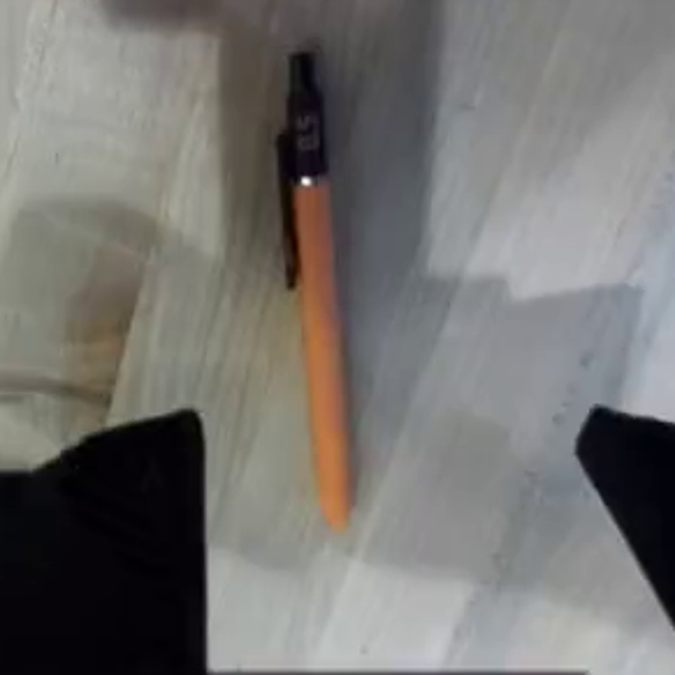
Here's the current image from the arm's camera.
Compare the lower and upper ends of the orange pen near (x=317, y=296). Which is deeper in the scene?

Lower.

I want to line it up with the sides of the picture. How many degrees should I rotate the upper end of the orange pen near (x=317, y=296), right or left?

Turn it 5 degrees right.

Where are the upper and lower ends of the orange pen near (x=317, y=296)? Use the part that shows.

(x=294, y=53) and (x=338, y=530)

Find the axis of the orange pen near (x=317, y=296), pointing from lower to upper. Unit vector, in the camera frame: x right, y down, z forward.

[-0.08, -0.93, -0.36]

